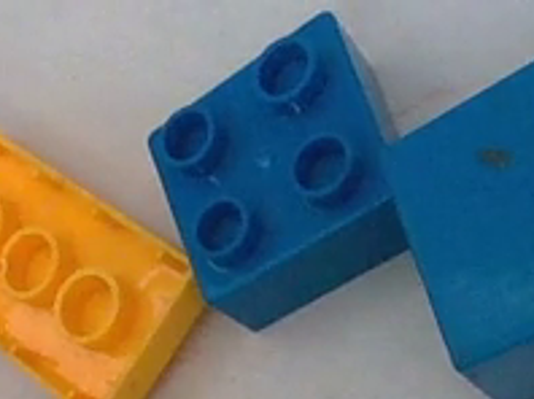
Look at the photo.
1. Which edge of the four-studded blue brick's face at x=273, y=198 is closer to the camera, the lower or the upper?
lower
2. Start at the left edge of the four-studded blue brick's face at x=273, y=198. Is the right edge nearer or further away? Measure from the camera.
nearer
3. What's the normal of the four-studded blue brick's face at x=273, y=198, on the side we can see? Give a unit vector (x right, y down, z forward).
x=-0.37, y=-0.33, z=-0.87
